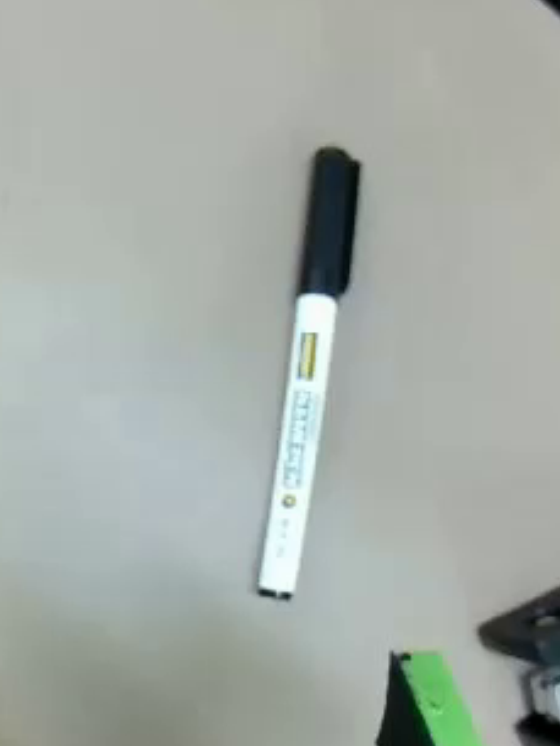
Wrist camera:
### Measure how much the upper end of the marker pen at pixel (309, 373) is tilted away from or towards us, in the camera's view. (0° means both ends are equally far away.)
12° away

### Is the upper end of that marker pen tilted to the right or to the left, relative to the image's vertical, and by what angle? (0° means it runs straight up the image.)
8° right

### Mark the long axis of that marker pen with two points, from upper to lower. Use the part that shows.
(335, 147) and (274, 597)

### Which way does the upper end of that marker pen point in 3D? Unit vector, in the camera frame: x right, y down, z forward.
x=0.14, y=-0.97, z=0.19

